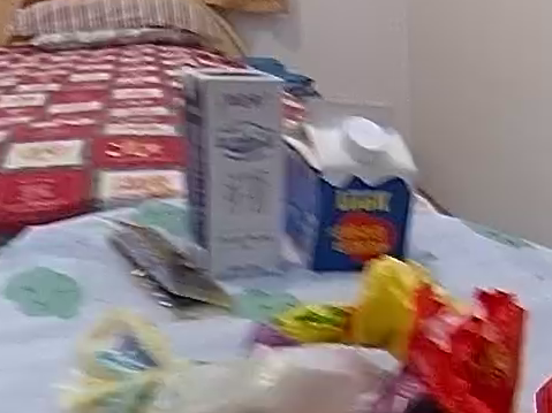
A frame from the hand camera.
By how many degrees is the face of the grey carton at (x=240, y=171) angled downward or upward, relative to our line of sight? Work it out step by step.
Normal (right, down, forward): (0.44, 0.27, -0.85)
Result: Downward by 14°

